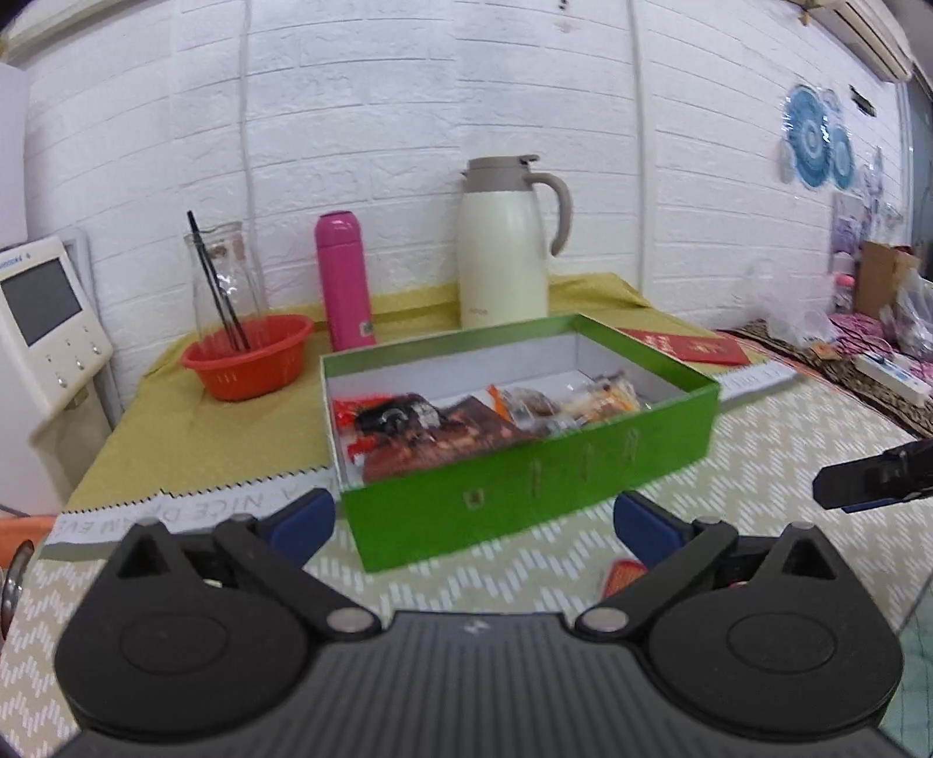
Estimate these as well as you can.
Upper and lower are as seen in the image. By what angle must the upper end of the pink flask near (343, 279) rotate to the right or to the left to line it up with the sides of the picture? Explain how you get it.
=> Ends: upper (336, 211); lower (352, 348)
Result: Turn it 7 deg right
